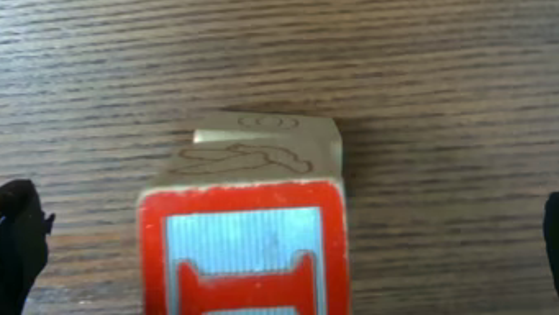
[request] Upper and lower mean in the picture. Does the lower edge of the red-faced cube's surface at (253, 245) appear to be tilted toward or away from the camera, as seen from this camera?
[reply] Away
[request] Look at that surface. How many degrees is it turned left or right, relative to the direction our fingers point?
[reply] Right by 2 degrees
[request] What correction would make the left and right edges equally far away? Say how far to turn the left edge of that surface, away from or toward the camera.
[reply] Turn it toward the camera by 4 degrees
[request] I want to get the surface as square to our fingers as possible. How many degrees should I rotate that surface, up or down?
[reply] Turn it down by 29 degrees
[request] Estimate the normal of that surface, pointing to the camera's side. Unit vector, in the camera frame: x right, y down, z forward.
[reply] x=-0.03, y=0.20, z=-0.98
